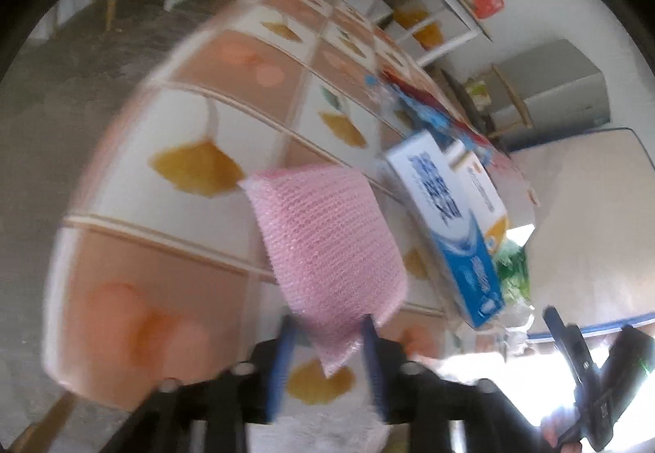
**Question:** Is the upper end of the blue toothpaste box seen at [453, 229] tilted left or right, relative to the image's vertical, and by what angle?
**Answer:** 23° left.

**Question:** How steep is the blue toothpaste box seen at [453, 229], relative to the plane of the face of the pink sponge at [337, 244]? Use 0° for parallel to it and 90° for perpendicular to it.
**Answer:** 2°.

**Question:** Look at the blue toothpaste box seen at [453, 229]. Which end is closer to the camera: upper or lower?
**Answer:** Upper.

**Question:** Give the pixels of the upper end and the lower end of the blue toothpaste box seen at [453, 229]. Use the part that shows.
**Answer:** [407, 139] and [486, 324]

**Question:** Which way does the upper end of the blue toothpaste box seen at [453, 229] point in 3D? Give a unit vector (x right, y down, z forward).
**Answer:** [-0.52, -0.85, -0.11]

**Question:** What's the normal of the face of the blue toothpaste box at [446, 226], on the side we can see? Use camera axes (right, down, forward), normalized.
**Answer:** [0.01, 0.12, -0.99]

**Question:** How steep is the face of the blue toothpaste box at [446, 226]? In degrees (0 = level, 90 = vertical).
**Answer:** 45°.

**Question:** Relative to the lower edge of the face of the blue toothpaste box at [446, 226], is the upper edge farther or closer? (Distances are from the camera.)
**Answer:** Closer.

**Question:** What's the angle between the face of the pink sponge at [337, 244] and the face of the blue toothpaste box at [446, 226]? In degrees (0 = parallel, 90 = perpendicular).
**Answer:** 45°.

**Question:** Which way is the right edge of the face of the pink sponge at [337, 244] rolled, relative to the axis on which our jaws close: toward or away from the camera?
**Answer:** Away.

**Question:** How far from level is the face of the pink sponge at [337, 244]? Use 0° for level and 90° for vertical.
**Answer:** 1°.

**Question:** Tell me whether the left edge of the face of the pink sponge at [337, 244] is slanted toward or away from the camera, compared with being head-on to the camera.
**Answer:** Toward.

